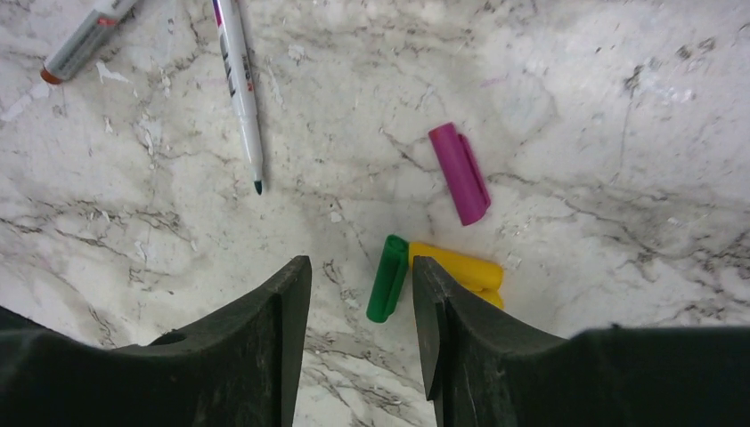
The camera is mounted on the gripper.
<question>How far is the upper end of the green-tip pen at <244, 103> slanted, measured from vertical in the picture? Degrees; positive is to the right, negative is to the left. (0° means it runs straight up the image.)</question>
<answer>-11</answer>
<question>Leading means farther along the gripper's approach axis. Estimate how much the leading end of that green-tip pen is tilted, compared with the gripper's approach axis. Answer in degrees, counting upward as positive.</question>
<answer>58</answer>
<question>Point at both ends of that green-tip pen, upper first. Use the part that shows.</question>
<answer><224, 0> and <262, 193></answer>
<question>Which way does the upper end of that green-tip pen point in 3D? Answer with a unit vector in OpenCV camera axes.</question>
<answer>[-0.10, -0.95, -0.30]</answer>
